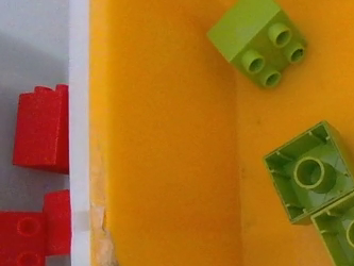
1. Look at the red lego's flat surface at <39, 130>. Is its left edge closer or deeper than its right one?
deeper
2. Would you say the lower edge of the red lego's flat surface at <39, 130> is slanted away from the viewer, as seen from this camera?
no
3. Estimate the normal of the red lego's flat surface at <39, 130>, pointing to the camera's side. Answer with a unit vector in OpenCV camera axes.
x=-0.60, y=-0.23, z=-0.77
